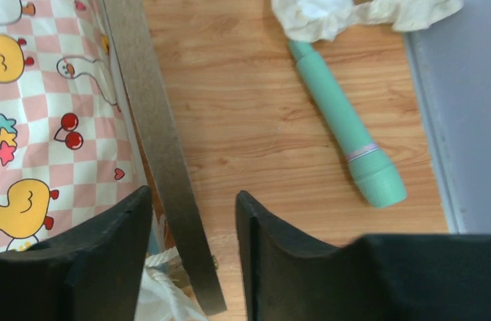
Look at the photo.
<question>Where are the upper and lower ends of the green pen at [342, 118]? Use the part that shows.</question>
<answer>[294, 38] and [392, 204]</answer>
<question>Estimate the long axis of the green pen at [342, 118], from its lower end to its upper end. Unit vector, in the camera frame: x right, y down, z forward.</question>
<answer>[-0.40, -0.89, 0.23]</answer>
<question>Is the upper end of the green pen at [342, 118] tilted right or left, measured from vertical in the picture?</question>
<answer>left</answer>
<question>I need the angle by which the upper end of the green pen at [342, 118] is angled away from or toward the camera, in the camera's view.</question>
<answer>away by 14 degrees</answer>
